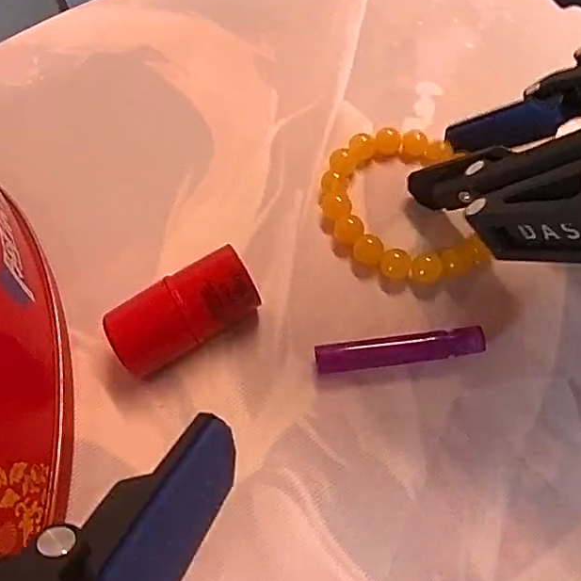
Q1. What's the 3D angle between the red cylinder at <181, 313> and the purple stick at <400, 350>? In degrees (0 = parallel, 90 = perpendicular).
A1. 26°

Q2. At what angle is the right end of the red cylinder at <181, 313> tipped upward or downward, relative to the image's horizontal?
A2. 31° upward

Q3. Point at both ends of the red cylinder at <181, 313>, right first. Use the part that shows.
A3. <248, 273> and <114, 354>

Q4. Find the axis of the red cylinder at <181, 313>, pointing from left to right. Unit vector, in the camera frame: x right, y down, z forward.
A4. (0.86, -0.50, 0.14)

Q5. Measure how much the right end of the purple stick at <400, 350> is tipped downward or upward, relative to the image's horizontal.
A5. 8° upward

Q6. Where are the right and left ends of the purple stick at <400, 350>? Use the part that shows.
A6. <485, 338> and <315, 361>

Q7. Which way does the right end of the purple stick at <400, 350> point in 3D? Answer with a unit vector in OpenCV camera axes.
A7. (0.99, -0.12, -0.06)

